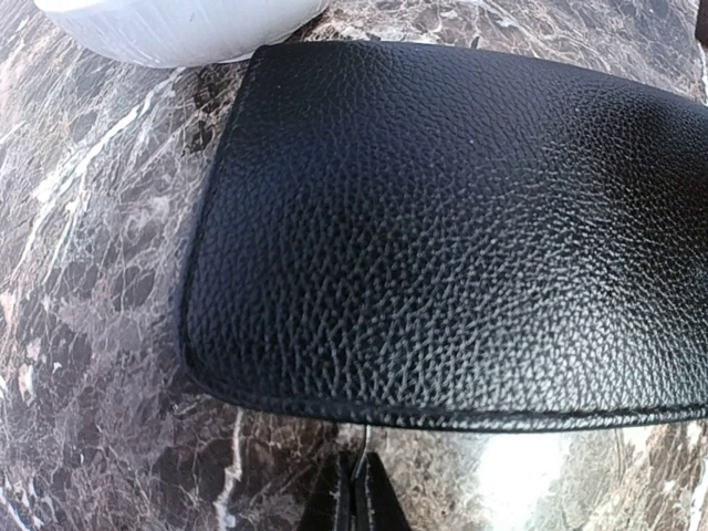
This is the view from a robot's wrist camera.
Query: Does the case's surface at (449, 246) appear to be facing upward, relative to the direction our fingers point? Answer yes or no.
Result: Yes.
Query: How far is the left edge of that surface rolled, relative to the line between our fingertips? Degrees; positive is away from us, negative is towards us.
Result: 3
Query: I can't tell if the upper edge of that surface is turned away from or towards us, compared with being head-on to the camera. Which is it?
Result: Away from us.
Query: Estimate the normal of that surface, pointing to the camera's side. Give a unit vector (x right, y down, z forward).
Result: x=-0.05, y=-0.32, z=-0.95
